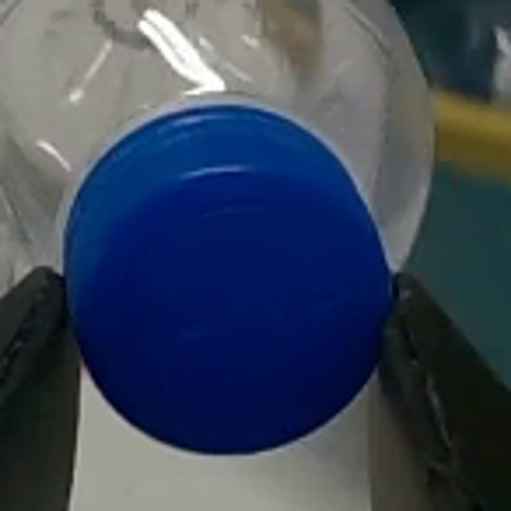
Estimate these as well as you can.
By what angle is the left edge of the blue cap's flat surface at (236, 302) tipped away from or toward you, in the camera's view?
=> 3 degrees toward
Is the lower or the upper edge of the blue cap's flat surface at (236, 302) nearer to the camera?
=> Upper
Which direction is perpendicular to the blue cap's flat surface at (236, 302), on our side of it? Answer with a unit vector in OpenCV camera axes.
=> [0.06, 0.36, -0.93]
